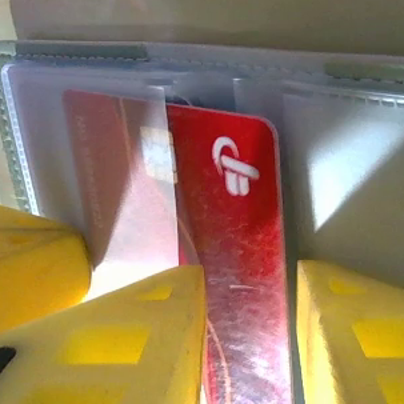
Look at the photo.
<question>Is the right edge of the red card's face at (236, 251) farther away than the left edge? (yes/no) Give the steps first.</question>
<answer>Normal (right, down, forward): x=-0.61, y=0.44, z=-0.66
Result: No.</answer>
